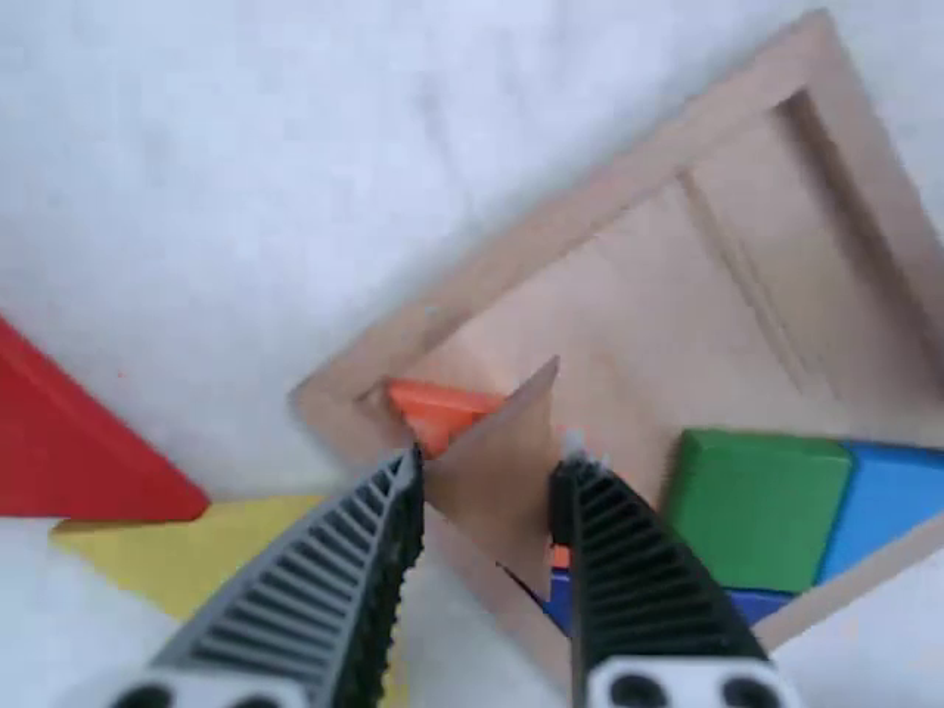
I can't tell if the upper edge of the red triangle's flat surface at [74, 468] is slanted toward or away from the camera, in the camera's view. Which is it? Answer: toward
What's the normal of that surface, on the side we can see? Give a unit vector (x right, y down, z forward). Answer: x=0.03, y=0.33, z=-0.94
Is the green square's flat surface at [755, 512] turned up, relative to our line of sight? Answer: no
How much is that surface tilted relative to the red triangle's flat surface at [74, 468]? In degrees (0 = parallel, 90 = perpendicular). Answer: 1°
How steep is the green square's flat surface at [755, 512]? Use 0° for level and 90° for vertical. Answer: 2°
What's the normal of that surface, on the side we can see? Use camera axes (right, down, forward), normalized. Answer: x=0.04, y=0.32, z=-0.95
